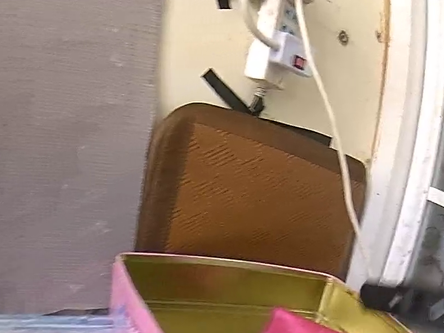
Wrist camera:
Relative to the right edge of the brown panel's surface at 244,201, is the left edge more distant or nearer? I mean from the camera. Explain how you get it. Normal (right, down, forward): (0.50, 0.15, -0.85)
Result: nearer
